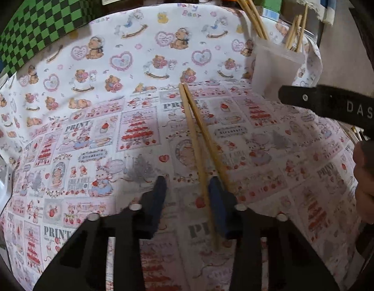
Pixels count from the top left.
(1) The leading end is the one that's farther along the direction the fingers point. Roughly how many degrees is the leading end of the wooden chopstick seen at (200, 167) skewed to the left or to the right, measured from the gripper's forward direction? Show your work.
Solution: Ends: upper (181, 83); lower (216, 250)
Axis, lower to upper (right, down, forward): (-0.14, -0.80, 0.59)
Fingers: (-0.02, -0.28, 0.96)
Result: Left by 9 degrees.
